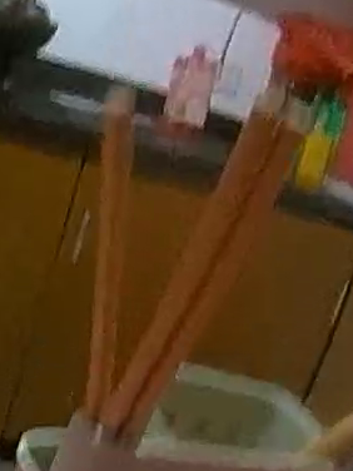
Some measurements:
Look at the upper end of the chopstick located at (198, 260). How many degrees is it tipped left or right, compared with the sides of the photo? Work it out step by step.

Ends: upper (278, 89); lower (107, 428)
Result: 27 deg right

